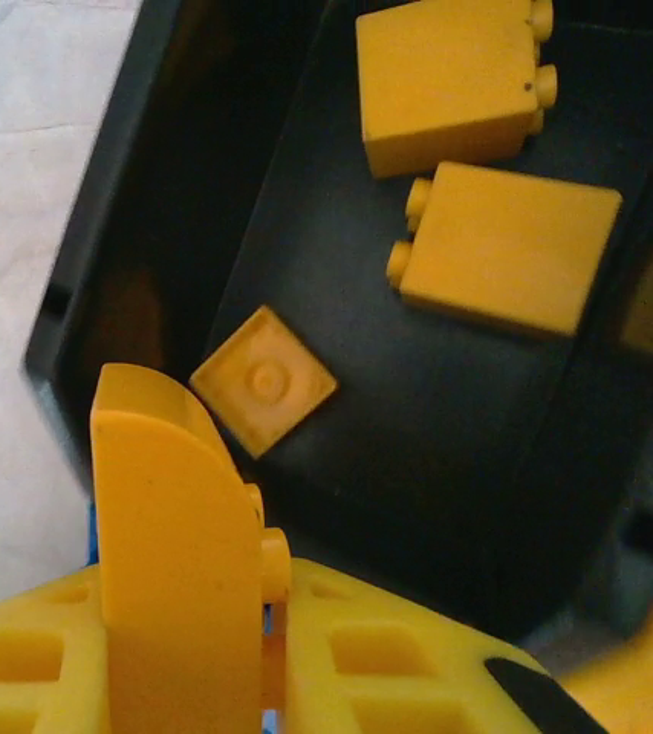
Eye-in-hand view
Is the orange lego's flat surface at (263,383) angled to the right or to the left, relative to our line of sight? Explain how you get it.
Normal (right, down, forward): (-0.09, -0.04, -1.00)
Result: Left.
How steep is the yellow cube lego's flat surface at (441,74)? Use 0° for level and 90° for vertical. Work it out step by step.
Normal (right, down, forward): (-0.18, 0.01, -0.98)
Up: (-0.17, -0.02, -0.99)
Result: 2 degrees.
